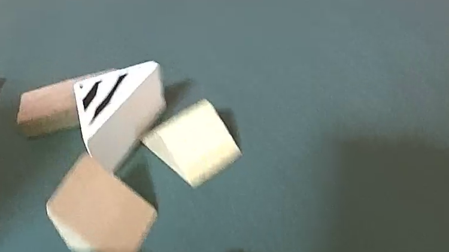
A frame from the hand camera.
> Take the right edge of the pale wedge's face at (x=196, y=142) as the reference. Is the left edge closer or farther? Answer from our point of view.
closer
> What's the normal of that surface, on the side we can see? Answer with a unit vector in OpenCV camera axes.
x=0.44, y=-0.17, z=-0.88
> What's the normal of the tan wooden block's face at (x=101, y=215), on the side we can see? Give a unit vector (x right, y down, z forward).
x=0.67, y=-0.37, z=-0.65
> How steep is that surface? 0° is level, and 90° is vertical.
45°
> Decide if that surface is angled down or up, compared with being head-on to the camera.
up
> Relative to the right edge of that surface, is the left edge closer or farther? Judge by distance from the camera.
closer
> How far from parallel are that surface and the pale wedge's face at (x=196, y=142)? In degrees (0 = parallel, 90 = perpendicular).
22°
